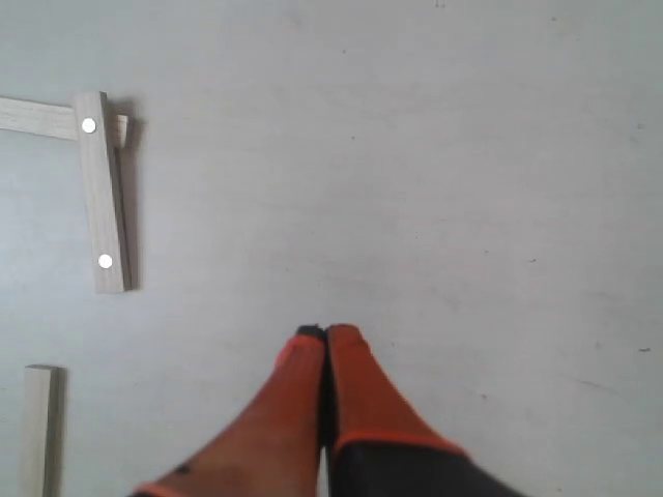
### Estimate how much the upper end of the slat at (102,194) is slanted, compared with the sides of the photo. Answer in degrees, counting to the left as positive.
6

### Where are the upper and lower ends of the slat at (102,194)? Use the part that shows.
(90,92) and (113,293)

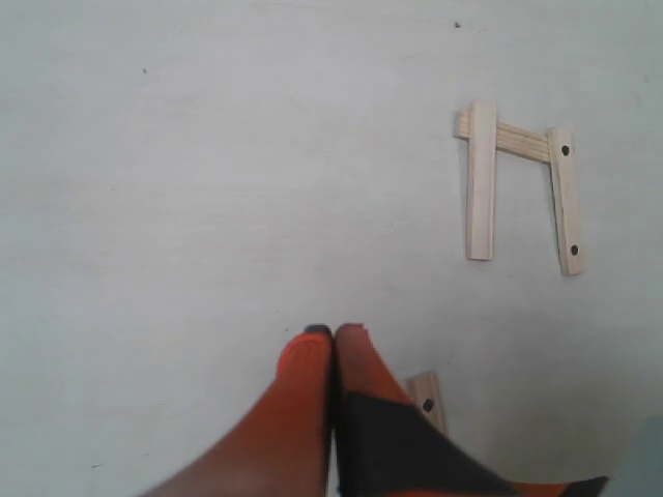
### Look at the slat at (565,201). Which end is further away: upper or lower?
upper

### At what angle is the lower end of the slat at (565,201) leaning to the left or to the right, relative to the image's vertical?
right by 5 deg

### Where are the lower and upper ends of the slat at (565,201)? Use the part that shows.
(572,274) and (559,127)

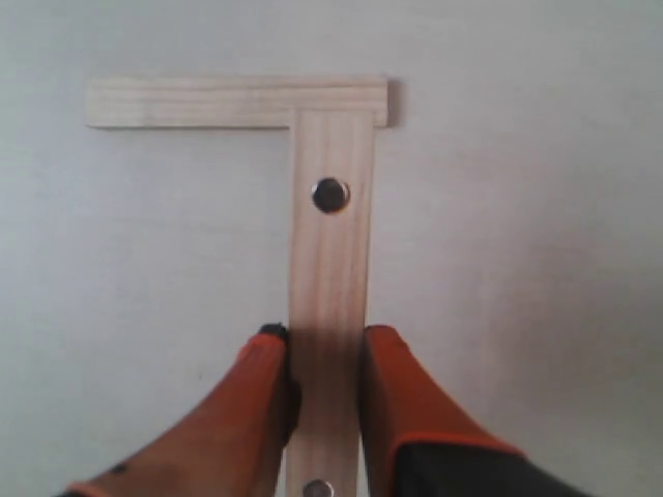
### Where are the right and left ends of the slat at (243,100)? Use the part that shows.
(386,92) and (85,108)

